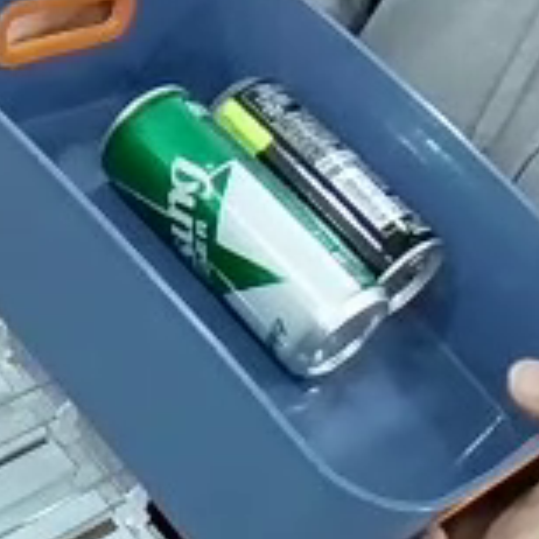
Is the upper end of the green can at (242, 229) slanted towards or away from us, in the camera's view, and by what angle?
21° away.

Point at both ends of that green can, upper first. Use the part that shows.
(129, 104) and (350, 358)

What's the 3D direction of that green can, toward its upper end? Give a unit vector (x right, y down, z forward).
(-0.61, -0.73, 0.32)

